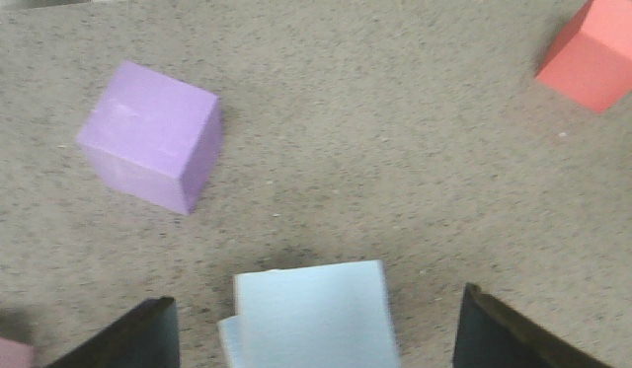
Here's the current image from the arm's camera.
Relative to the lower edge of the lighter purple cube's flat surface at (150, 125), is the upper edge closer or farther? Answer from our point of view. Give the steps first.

Normal (right, down, forward): [0.18, -0.39, -0.90]
Result: farther

